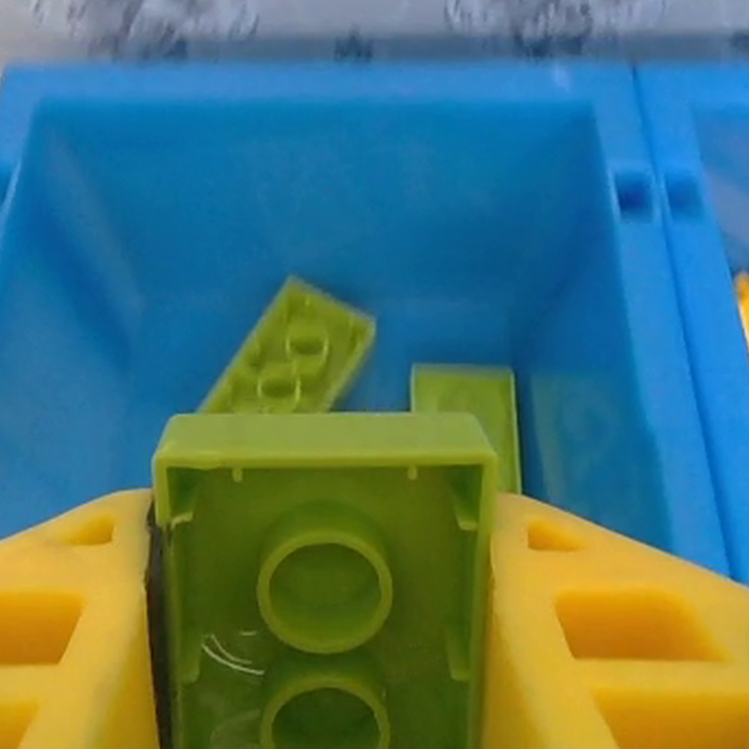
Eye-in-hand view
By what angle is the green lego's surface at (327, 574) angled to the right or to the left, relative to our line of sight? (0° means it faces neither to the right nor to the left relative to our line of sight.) 0°
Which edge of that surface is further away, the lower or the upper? The lower edge
